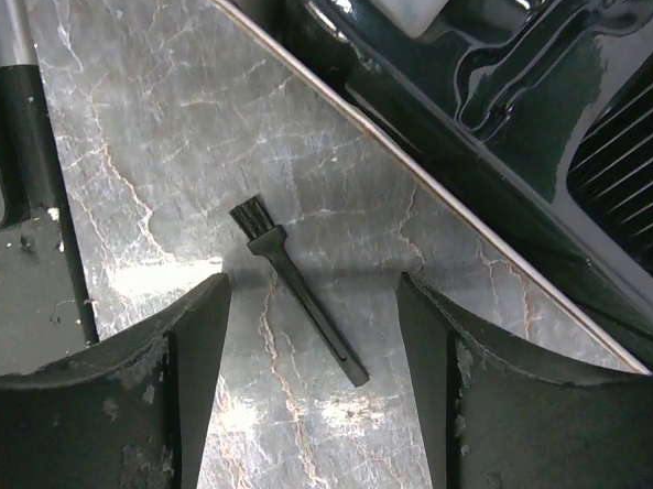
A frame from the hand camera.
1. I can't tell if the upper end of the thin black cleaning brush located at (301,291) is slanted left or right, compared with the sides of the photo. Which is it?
Left
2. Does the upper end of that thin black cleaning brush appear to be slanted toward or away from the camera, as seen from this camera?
Toward
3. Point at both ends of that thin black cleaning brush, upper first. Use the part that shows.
(242,202) and (363,384)
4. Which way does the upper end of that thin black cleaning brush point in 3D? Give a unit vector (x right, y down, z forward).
(-0.52, -0.82, -0.23)
